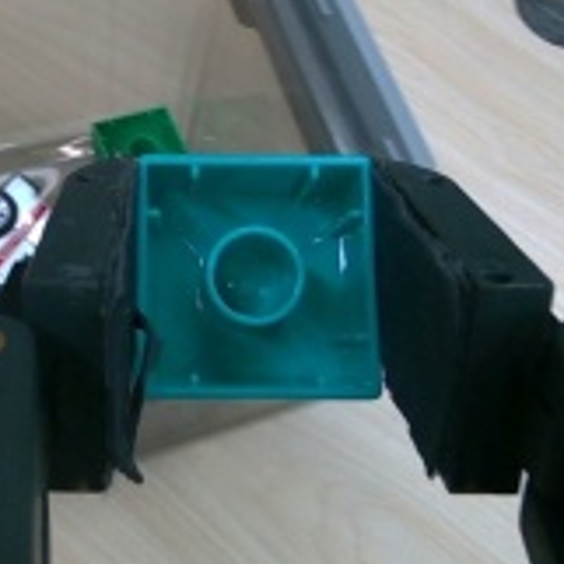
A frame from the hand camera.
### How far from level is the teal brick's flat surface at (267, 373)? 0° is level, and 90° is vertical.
13°

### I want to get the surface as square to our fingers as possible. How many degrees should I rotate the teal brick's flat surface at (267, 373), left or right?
Turn it 3° right

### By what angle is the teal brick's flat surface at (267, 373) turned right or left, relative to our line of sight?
4° right

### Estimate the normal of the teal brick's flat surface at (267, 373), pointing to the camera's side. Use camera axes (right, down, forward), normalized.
[0.09, -0.12, -0.99]

